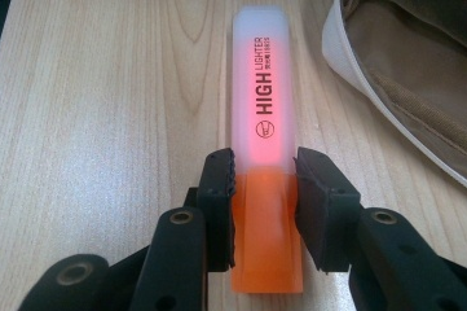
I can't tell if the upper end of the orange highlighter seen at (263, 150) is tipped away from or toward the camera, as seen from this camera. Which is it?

away

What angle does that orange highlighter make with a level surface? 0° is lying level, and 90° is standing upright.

4°

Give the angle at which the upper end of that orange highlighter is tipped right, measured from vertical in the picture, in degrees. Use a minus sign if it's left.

-2

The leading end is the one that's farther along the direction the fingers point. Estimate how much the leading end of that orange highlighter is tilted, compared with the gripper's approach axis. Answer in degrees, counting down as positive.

-48

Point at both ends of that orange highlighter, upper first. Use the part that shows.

(259, 6) and (267, 292)

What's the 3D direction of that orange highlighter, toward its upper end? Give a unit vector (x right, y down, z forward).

[0.02, -0.92, 0.40]

